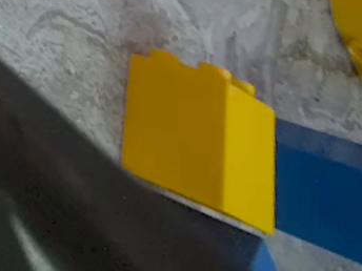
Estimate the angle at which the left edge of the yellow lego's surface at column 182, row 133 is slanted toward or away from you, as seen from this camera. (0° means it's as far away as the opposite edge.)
23° away

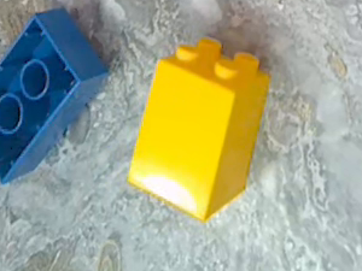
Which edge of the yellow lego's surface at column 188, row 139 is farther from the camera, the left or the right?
left

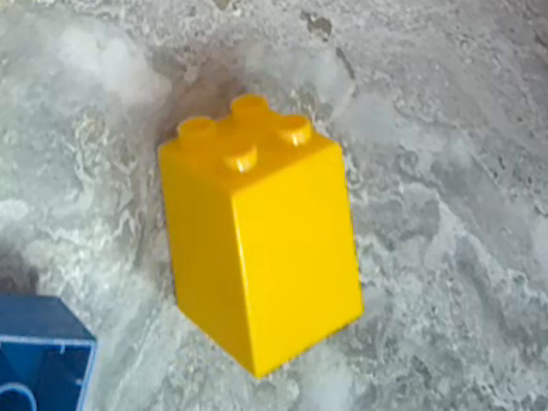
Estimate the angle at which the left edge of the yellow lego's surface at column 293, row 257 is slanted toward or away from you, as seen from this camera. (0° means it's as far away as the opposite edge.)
40° toward

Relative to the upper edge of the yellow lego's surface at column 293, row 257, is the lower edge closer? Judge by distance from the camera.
no

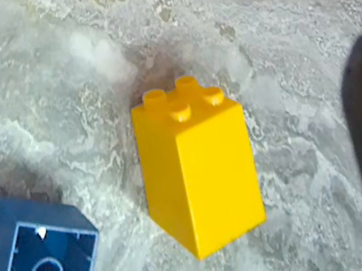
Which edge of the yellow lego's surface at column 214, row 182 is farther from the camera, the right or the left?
right

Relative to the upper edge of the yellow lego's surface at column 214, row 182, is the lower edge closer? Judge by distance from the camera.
no

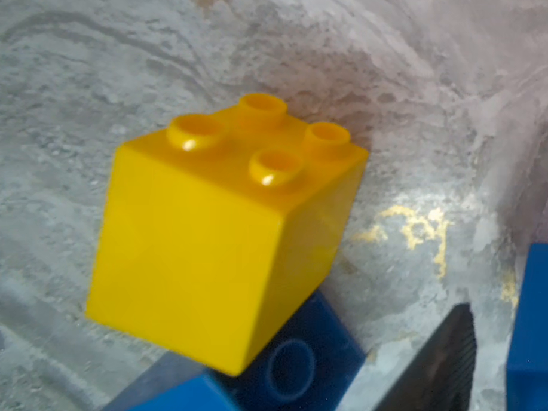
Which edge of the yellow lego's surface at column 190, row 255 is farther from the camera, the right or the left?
left

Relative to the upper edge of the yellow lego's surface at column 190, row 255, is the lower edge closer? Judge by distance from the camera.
no

